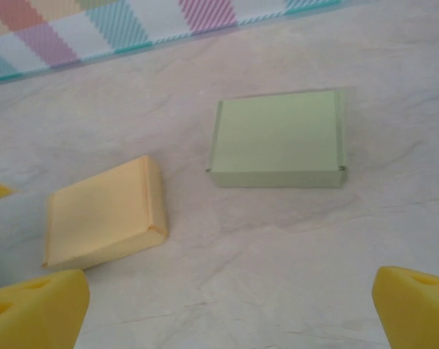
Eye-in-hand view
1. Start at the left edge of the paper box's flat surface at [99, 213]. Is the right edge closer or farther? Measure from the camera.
closer
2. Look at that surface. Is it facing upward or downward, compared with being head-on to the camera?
up
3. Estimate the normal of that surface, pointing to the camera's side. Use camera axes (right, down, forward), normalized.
x=-0.33, y=-0.42, z=-0.84
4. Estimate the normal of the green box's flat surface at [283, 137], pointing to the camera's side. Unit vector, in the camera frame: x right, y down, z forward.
x=-0.31, y=-0.42, z=-0.85
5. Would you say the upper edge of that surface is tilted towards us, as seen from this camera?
nope
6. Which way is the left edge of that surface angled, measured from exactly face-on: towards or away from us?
away
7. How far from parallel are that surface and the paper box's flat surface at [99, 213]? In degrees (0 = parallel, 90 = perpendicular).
2°
